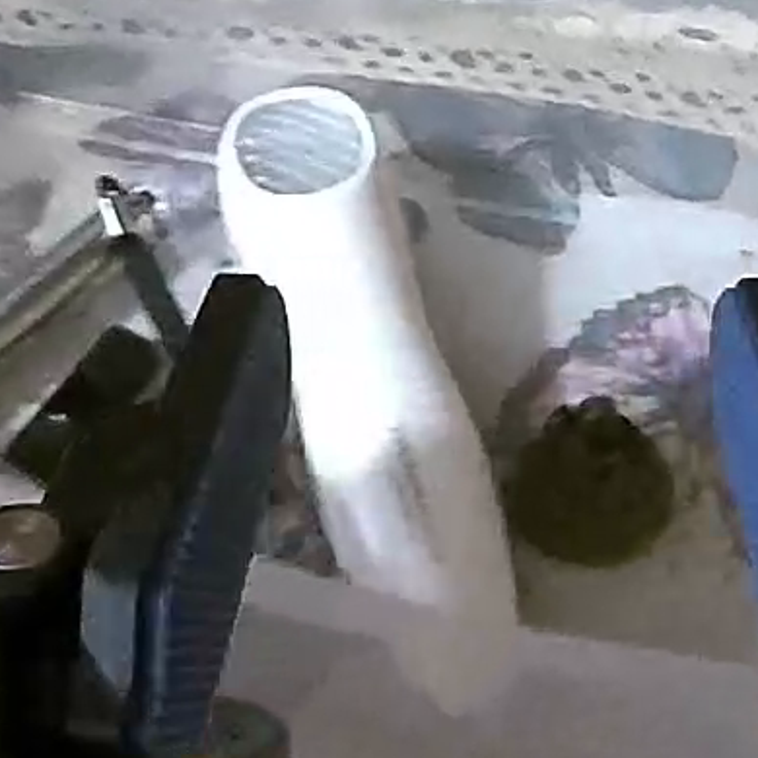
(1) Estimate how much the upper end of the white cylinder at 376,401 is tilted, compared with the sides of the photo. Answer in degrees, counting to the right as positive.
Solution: -20
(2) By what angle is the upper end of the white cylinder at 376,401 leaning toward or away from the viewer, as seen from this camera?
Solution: 26° away
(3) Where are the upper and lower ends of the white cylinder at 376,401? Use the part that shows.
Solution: 271,91 and 492,703
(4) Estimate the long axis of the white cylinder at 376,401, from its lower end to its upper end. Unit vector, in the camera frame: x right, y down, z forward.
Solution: [-0.30, -0.86, 0.42]
